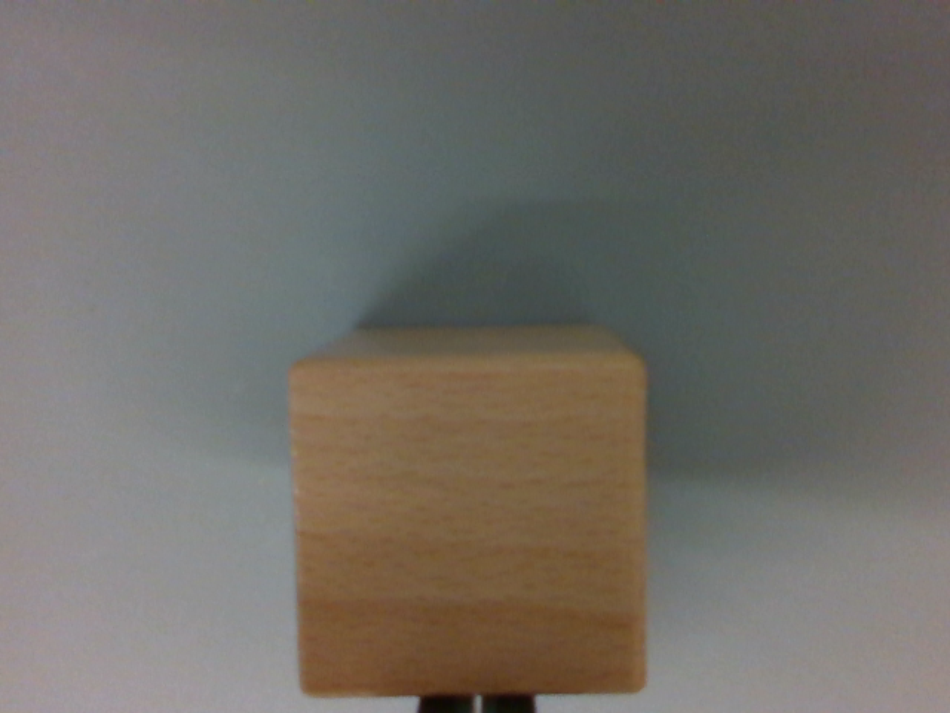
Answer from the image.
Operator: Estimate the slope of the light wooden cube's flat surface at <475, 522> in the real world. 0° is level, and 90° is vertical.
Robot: 4 degrees
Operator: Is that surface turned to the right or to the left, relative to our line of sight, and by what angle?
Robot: 3 degrees to the left
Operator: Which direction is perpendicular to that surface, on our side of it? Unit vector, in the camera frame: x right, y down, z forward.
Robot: x=-0.05, y=0.06, z=-1.00
